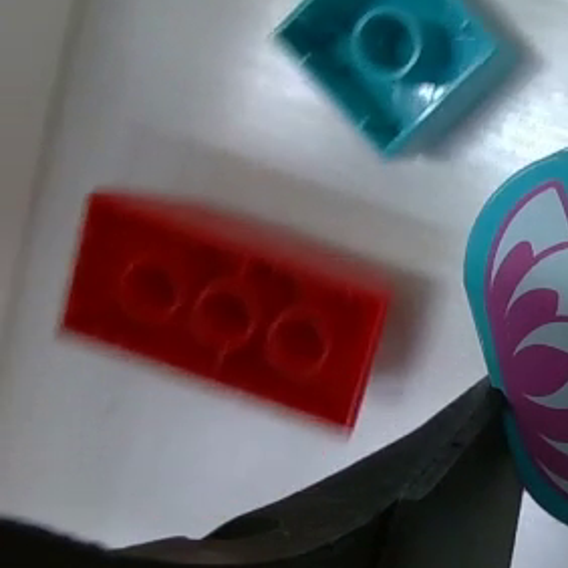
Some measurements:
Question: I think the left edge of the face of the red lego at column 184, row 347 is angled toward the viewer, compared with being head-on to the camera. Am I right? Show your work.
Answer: Normal (right, down, forward): (-0.45, 0.15, -0.88)
Result: no

